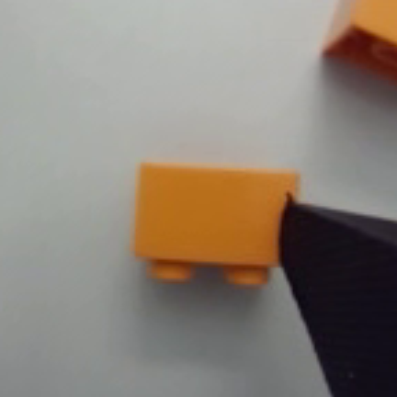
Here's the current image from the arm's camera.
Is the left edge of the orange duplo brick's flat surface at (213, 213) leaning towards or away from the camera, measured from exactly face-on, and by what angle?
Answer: towards by 3 deg
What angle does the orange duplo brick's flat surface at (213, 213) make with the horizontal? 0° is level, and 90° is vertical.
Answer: 1 deg
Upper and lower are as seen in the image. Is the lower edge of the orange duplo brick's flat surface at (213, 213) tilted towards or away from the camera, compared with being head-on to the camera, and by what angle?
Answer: away by 6 deg
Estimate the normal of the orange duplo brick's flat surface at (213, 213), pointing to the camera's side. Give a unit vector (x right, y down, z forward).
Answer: (0.02, 0.08, -1.00)
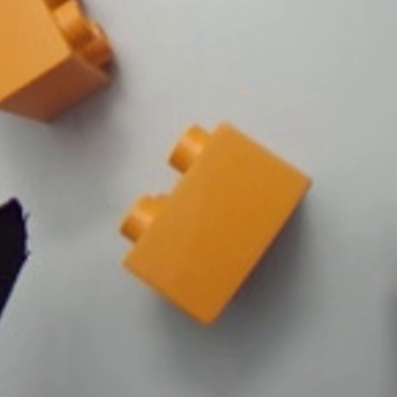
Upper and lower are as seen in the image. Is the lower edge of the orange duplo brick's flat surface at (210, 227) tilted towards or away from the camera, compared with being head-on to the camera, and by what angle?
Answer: away by 5 deg
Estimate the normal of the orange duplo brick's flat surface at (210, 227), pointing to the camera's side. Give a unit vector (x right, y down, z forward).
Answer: (-0.02, 0.04, -1.00)
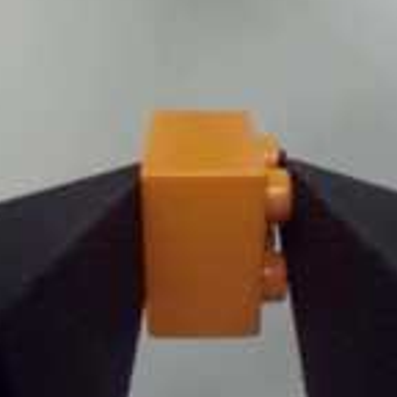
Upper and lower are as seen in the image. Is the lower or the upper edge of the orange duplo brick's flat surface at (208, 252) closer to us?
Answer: upper
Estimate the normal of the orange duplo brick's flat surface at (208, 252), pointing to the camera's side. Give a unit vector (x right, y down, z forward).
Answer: (-0.03, 0.43, -0.90)
